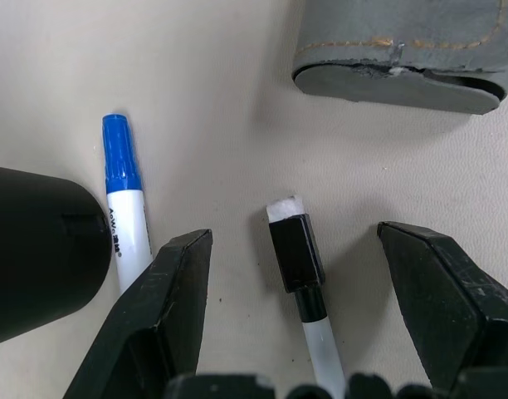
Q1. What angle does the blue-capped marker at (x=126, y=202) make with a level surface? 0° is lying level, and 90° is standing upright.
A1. 0°

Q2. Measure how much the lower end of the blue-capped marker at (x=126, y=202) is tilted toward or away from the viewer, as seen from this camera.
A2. 7° toward

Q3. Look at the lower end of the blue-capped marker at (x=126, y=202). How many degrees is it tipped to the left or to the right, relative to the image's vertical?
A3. 8° right

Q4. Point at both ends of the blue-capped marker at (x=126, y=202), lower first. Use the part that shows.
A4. (x=139, y=289) and (x=114, y=114)

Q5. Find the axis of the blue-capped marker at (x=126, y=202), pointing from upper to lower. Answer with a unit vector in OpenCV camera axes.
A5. (0.16, 0.98, -0.07)

